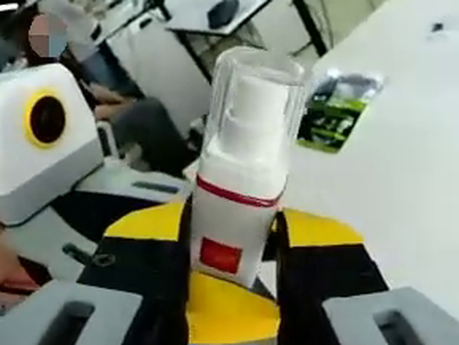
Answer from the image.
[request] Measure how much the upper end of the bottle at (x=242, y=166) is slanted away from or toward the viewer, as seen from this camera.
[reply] Toward by 22°.
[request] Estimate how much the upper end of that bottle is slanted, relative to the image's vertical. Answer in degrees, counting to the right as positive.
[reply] 12
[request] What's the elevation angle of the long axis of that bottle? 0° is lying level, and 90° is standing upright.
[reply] 45°.
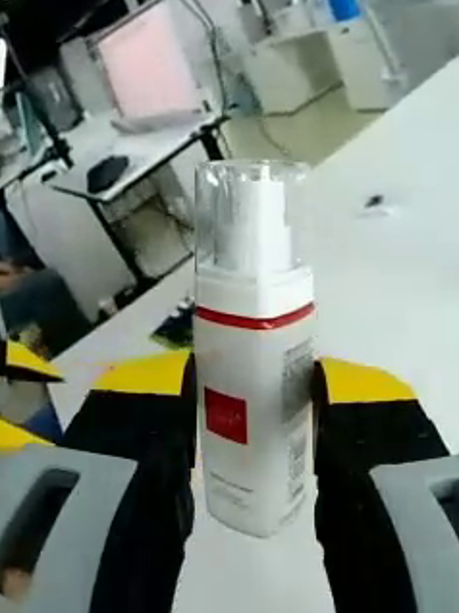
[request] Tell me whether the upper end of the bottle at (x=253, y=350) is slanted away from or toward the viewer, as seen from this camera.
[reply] Toward.
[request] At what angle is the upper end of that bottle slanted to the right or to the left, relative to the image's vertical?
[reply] Left by 3°.
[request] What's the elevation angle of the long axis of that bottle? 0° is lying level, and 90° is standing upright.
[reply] 59°.
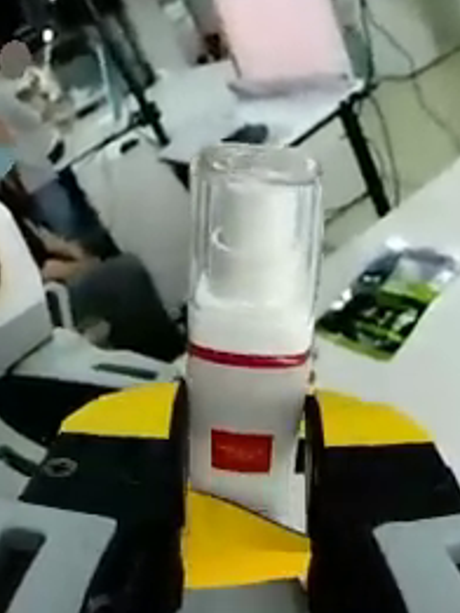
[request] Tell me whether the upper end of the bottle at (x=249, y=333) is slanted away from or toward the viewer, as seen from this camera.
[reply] Toward.
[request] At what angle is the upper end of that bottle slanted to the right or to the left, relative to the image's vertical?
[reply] Right by 3°.
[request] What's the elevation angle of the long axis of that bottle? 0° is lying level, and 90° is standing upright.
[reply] 59°.
